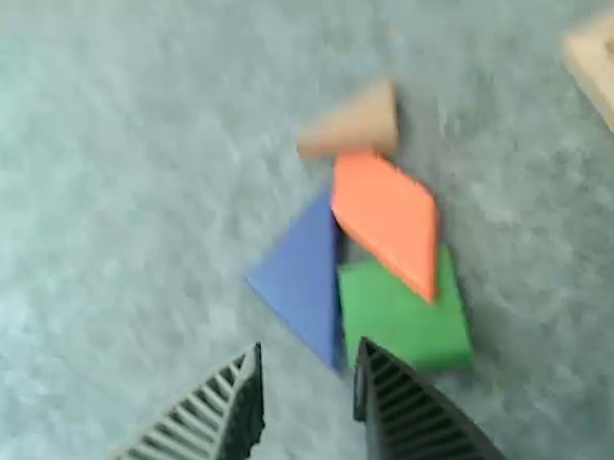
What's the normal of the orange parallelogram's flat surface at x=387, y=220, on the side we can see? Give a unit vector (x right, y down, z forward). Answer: (-0.37, -0.46, -0.81)
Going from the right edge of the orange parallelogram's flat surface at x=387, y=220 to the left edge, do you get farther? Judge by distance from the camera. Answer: Yes
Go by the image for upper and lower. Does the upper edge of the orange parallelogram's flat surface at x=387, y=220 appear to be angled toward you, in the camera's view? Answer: No
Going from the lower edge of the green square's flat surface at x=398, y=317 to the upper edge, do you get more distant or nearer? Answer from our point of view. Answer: More distant
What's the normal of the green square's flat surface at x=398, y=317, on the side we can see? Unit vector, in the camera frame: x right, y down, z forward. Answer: (-0.28, -0.44, -0.85)
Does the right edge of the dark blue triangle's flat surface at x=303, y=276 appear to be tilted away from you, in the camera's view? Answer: No
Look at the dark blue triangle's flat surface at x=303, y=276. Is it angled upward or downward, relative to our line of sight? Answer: Upward
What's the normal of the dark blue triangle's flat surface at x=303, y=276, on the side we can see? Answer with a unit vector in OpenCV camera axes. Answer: (-0.30, -0.38, -0.88)
